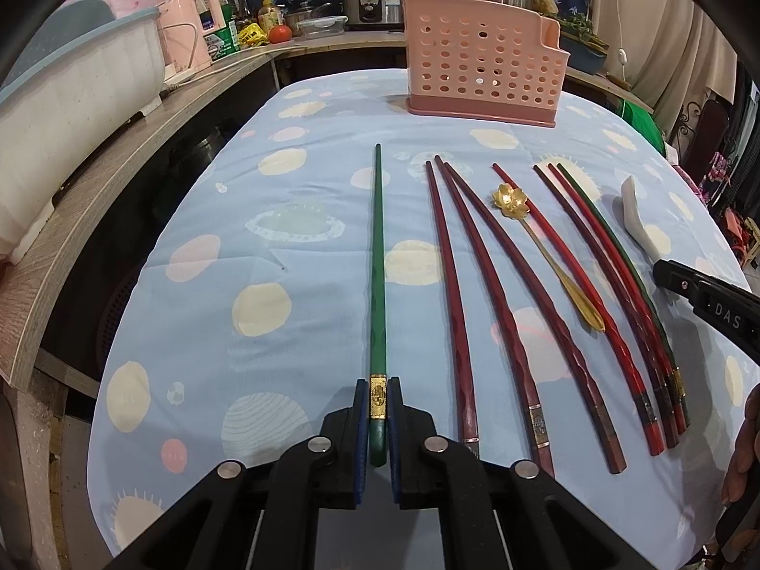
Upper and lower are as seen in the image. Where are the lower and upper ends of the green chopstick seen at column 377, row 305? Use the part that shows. column 378, row 466 and column 377, row 143
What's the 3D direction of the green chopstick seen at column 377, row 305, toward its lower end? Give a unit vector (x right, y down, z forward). [0.00, 0.81, -0.58]
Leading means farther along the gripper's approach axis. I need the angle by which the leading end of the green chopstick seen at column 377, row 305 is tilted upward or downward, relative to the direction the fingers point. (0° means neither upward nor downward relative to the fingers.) 44 deg upward
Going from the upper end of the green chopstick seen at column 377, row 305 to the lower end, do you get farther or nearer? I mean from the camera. Nearer
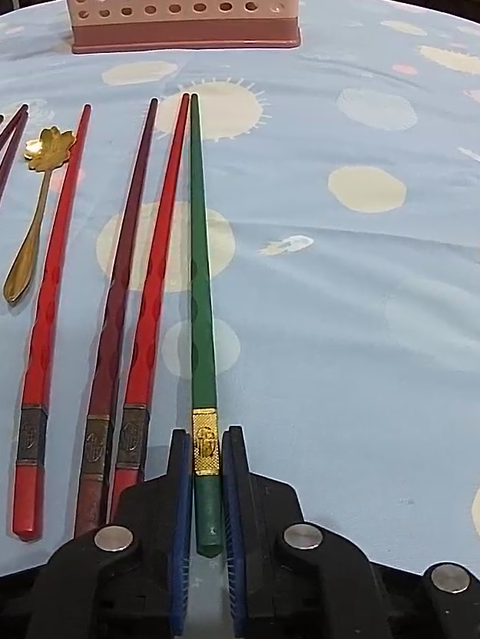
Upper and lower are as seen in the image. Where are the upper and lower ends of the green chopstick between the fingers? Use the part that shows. column 193, row 94 and column 211, row 556
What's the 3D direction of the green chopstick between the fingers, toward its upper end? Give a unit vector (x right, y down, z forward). [-0.08, -0.76, 0.64]
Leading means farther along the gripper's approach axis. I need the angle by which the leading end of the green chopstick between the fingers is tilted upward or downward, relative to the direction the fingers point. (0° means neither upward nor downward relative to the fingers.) 36 deg upward
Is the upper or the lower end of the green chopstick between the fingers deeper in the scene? The upper end
